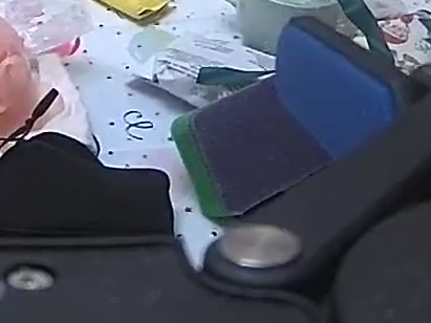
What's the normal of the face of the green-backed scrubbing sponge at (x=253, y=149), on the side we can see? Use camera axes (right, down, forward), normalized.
x=0.47, y=-0.11, z=-0.88
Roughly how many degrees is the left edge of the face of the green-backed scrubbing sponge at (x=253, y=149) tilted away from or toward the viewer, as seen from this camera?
toward the viewer by 31 degrees
